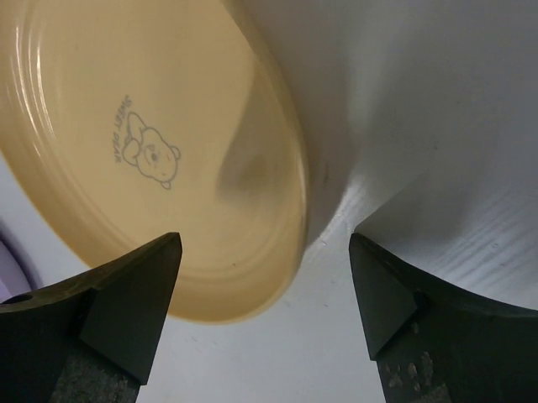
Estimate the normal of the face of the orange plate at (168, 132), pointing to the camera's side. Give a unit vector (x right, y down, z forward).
x=-0.45, y=0.45, z=-0.77
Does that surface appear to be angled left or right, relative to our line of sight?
Left.
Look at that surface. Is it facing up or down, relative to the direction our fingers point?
Up.
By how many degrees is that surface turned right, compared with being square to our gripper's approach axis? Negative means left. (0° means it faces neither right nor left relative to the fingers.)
-27
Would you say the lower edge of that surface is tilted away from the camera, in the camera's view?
Yes.
